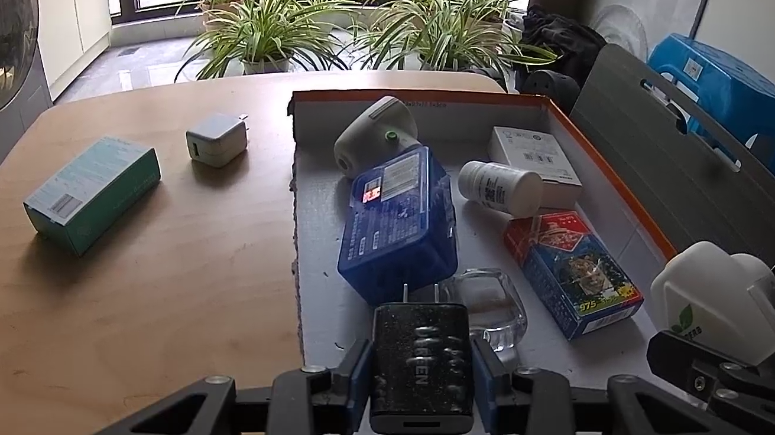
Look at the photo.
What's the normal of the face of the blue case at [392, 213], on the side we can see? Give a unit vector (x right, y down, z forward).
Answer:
[-0.51, -0.66, -0.55]
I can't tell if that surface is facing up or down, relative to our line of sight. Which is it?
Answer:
up
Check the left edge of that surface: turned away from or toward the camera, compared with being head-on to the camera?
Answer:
away
